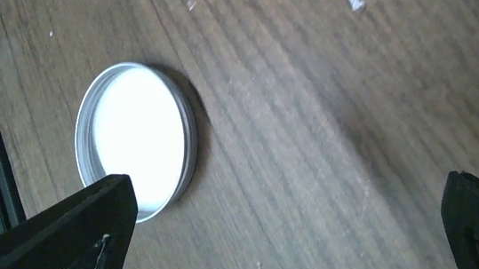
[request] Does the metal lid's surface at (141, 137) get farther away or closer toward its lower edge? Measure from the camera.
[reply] Farther away
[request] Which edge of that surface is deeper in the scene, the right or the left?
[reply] Left
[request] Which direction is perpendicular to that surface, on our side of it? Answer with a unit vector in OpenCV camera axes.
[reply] [-0.53, 0.12, -0.84]
